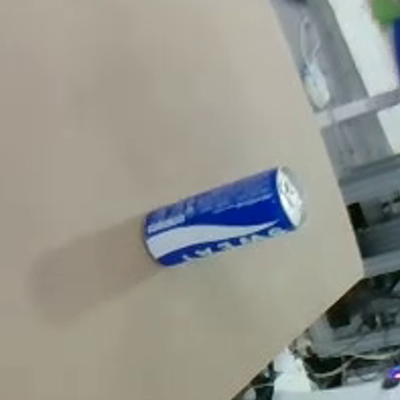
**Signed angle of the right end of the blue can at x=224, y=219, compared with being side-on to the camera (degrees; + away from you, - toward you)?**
-28

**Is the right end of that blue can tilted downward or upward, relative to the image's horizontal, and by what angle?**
up by 17 deg

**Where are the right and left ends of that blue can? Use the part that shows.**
x=303, y=196 and x=145, y=244

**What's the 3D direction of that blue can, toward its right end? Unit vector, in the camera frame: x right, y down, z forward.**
[0.83, -0.28, -0.48]

